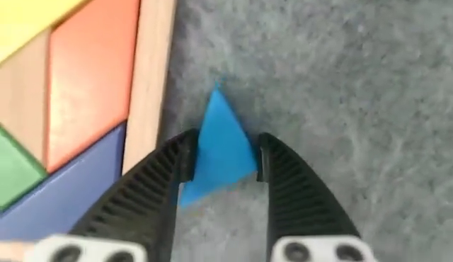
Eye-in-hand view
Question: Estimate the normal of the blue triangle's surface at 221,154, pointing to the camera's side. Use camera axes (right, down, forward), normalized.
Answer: x=-0.08, y=0.27, z=-0.96

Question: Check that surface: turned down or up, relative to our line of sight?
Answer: Down.

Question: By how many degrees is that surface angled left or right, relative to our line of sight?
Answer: 6 deg left.

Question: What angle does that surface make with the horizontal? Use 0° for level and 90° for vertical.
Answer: 9 deg.

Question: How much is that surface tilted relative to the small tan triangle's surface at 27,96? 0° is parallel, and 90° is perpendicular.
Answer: 12 deg.

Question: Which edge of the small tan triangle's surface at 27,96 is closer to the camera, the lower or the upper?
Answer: The upper edge.

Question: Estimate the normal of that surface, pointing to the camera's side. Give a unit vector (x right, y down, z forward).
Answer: x=0.09, y=0.38, z=-0.92

